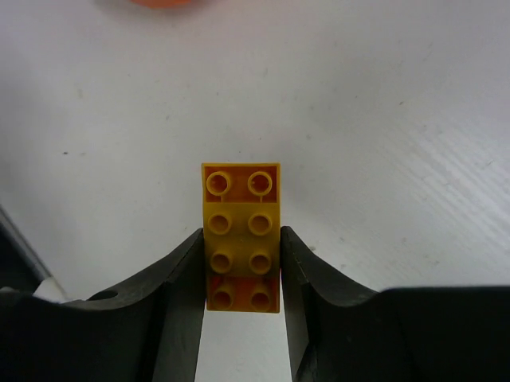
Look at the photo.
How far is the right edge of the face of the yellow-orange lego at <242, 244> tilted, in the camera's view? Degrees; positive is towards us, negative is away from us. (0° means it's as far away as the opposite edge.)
5

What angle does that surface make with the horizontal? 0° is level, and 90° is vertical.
15°

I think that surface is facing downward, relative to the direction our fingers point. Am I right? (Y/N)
N

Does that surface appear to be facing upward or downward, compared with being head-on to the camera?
downward

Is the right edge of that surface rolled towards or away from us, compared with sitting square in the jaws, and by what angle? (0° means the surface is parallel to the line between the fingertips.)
2° towards us

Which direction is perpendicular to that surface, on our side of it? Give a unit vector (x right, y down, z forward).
(-0.05, 0.08, -1.00)

